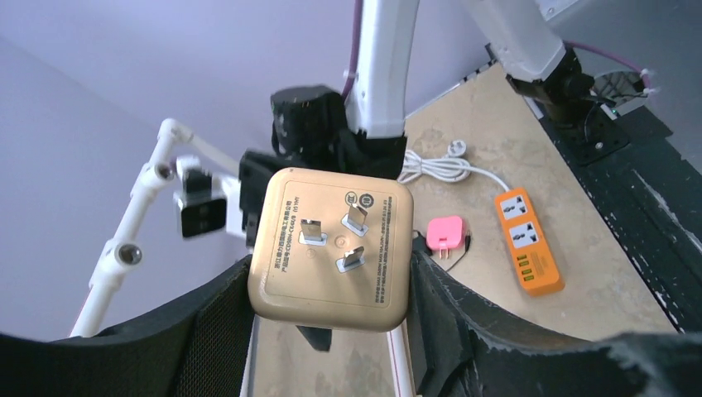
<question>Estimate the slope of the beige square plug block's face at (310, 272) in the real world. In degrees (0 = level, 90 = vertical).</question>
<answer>45°</answer>
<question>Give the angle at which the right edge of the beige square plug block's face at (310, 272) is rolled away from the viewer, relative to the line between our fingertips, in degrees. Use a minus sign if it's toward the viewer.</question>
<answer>2</answer>
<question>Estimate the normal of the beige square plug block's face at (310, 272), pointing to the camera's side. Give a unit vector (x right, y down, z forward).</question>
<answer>[0.03, -0.31, -0.95]</answer>
